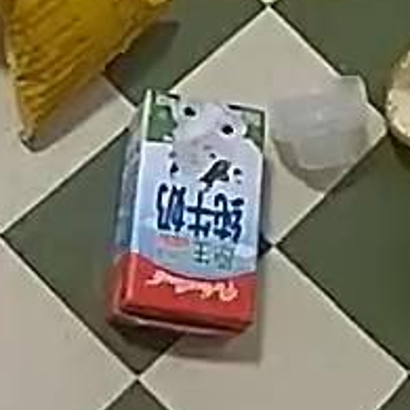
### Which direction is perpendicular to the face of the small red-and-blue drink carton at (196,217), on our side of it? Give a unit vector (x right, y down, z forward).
x=0.26, y=-0.30, z=-0.92

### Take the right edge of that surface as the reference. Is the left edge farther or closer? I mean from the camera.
closer

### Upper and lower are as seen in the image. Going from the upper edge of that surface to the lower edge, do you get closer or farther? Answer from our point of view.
closer

